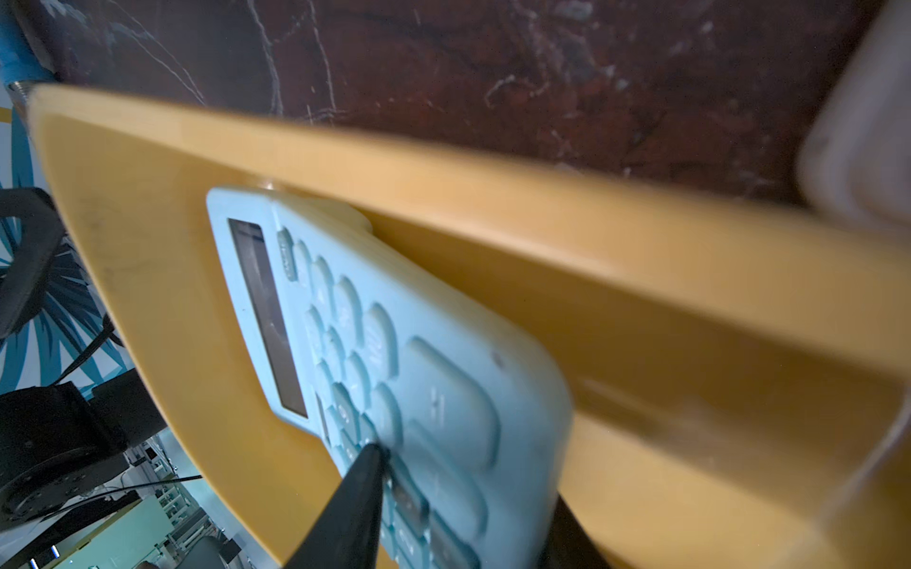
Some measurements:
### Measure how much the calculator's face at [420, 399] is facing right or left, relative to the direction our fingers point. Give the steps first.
Normal (right, down, forward): [-0.67, 0.17, -0.72]
Fingers: [-0.01, -0.46, 0.89]
Result: 44 degrees left

